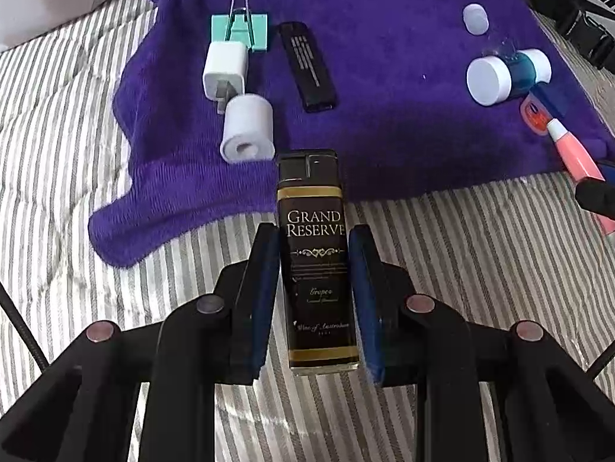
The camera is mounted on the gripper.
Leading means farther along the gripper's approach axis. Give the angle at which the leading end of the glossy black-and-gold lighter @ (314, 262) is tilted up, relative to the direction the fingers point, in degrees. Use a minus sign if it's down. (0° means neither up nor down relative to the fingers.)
48

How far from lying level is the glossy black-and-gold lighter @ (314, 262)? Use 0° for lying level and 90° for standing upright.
5 degrees

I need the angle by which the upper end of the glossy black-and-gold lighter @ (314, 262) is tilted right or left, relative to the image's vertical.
left by 3 degrees

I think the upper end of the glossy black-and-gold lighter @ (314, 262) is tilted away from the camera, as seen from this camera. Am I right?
yep

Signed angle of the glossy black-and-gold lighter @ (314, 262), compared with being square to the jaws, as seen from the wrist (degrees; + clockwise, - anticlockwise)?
-3

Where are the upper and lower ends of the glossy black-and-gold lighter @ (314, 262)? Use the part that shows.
(309, 149) and (320, 373)

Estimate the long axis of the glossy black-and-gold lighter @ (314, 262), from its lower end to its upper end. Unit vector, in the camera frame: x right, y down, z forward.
(-0.04, -0.97, 0.22)

